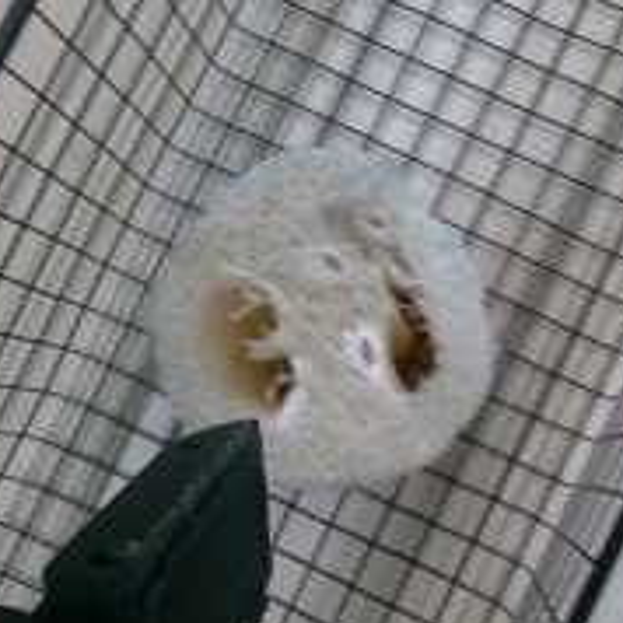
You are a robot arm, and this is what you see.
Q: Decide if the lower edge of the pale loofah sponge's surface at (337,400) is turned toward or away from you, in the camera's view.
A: away
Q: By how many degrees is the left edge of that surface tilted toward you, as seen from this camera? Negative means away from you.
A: -12
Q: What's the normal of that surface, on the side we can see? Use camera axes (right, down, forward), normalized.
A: x=-0.24, y=0.09, z=-0.97
